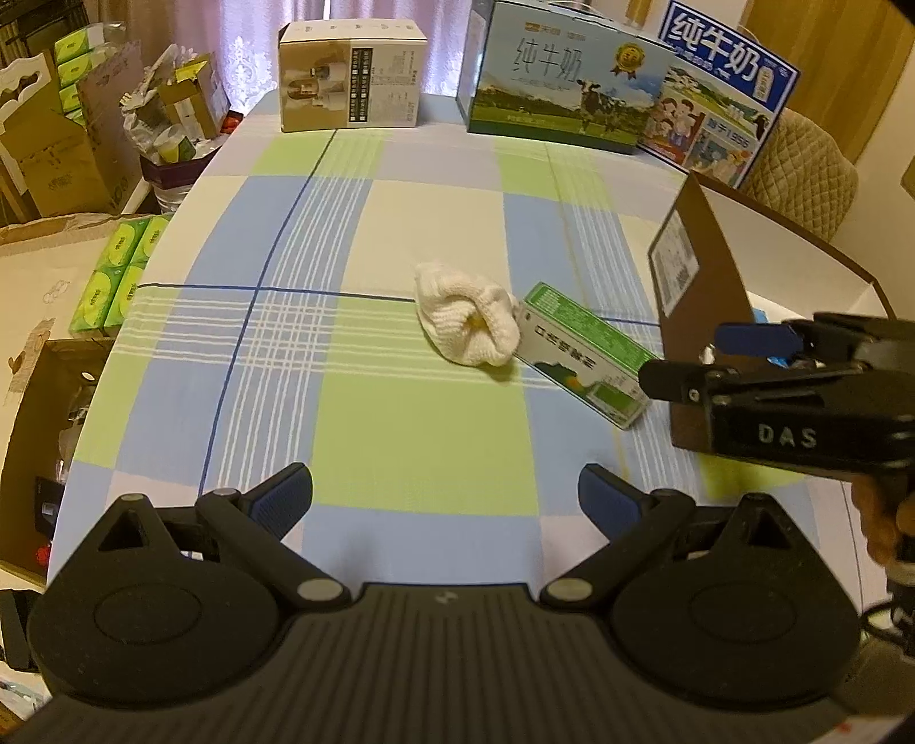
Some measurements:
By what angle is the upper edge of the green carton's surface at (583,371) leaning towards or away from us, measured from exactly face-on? towards by 42 degrees
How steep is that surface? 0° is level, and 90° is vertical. 88 degrees
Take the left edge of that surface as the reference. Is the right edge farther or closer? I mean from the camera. closer
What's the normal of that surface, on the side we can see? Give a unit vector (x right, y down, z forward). (-0.57, 0.61, -0.54)
